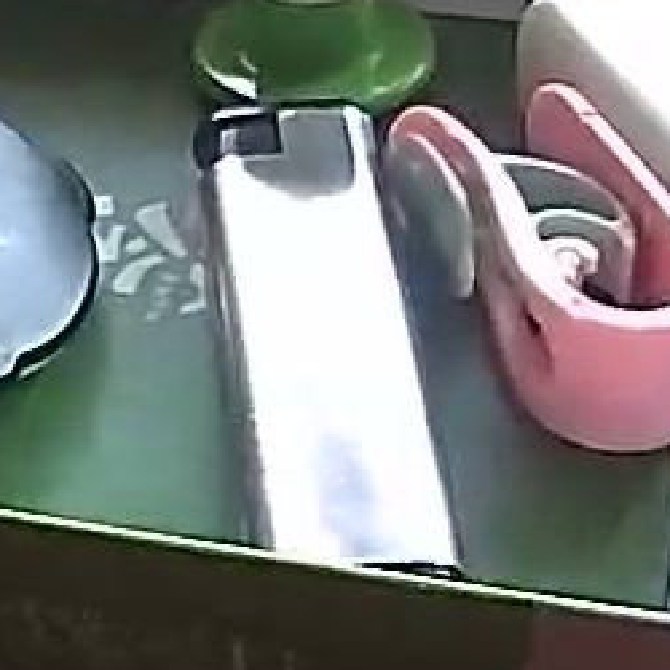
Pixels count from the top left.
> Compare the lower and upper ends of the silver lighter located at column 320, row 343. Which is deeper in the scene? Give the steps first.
Ends: lower column 364, row 587; upper column 271, row 100
Axis, upper to lower (right, down, forward): (0.13, 0.67, -0.73)
Result: The upper end.
